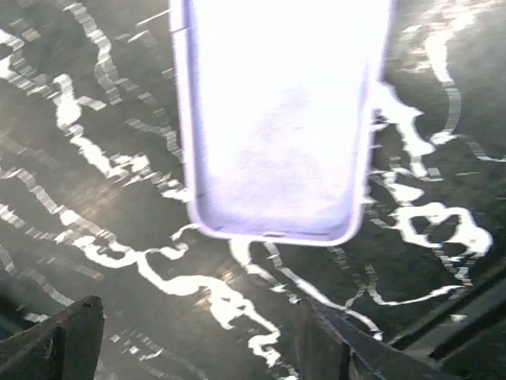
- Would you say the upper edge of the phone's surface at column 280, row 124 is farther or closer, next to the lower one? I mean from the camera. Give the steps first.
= Normal (right, down, forward): x=-0.12, y=0.39, z=-0.91
Result: closer
